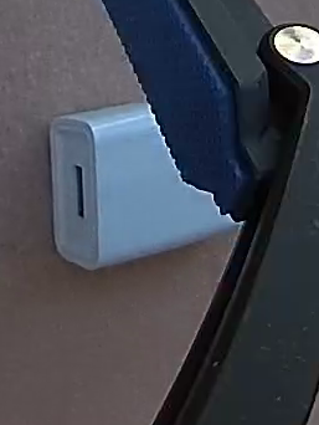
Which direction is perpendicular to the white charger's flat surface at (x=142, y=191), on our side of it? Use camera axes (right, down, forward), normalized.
[0.53, 0.17, -0.83]

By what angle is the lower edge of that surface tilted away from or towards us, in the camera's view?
10 degrees away.

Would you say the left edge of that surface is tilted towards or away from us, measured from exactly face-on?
Towards.

